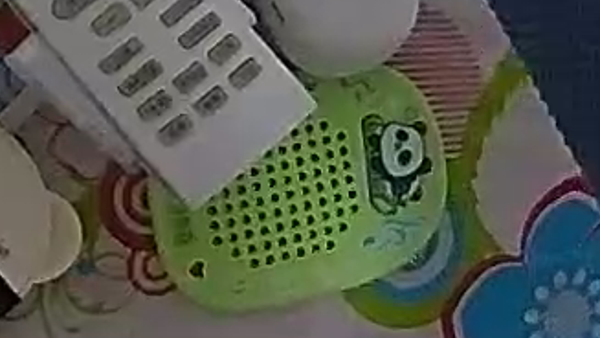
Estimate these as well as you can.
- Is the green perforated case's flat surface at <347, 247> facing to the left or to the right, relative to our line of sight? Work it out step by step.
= Normal (right, down, forward): (0.32, -0.04, -0.95)
Result: To the right
